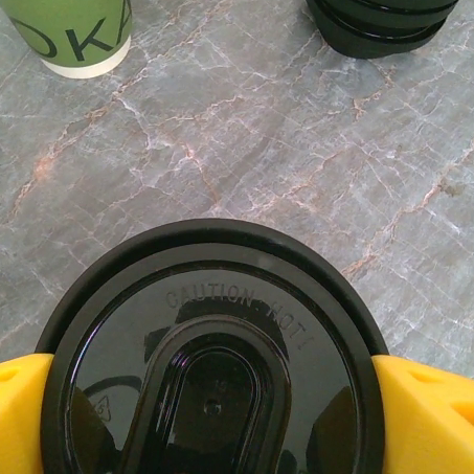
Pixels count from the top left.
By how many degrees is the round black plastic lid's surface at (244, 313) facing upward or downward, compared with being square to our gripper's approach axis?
43° up
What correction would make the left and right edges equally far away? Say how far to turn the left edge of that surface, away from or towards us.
Turn it 4° away from us
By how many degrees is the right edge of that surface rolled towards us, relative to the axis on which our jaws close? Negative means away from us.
0
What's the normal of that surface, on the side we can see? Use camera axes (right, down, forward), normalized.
[0.05, -0.27, -0.96]
